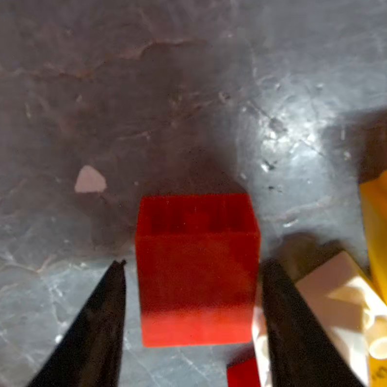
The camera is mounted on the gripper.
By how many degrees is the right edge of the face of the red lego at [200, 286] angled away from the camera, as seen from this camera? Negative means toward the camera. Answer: 4
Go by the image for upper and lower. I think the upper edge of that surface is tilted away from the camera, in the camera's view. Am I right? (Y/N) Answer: N
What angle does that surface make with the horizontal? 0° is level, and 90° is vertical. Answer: 3 degrees
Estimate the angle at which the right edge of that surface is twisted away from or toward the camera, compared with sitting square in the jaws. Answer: 1 degree away
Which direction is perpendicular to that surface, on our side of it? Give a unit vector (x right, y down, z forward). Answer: [0.03, 0.57, -0.82]
